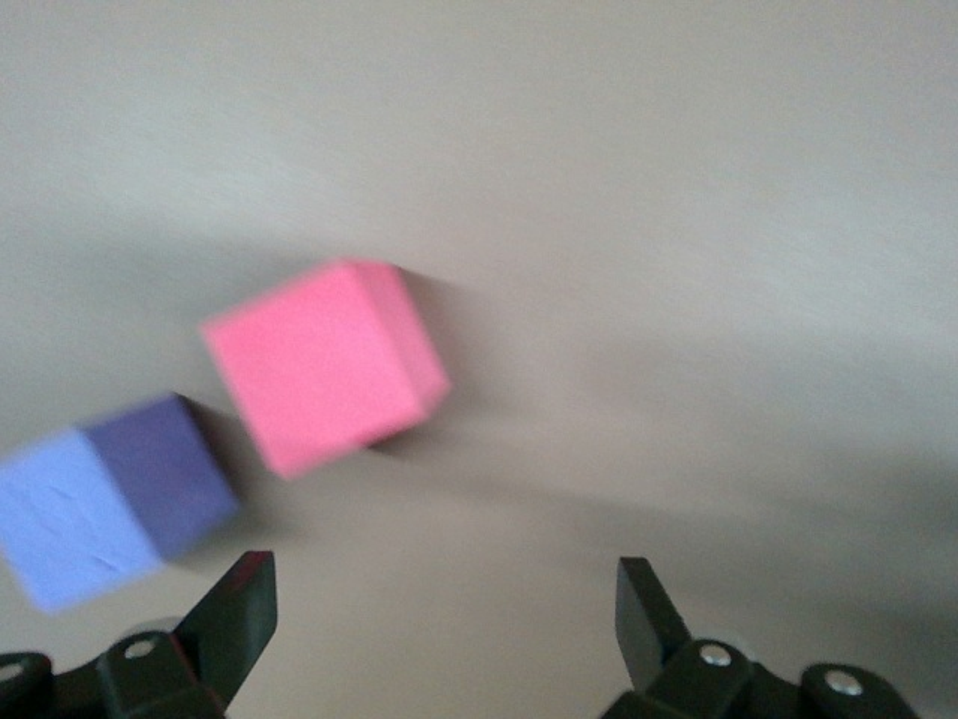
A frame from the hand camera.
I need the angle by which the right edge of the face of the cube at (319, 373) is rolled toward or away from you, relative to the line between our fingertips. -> 6 deg toward
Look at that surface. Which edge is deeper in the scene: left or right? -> Left
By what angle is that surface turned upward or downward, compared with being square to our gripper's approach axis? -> 2 deg down
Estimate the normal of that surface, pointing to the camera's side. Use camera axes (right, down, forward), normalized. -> x=-0.11, y=0.12, z=-0.99
